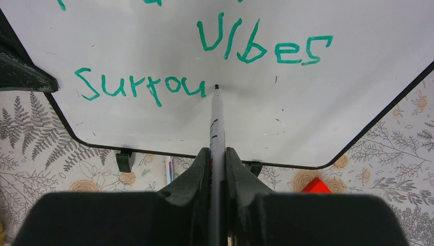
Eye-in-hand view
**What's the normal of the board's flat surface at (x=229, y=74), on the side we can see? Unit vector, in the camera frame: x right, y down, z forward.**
x=-0.04, y=0.76, z=-0.65

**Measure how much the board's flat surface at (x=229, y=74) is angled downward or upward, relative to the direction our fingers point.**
0°

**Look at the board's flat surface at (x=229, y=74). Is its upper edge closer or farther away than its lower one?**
closer

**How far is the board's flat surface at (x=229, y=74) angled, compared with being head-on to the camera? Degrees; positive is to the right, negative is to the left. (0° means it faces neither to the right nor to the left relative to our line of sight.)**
0

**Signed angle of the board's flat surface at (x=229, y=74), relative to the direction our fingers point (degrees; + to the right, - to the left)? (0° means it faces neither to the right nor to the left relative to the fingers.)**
-2

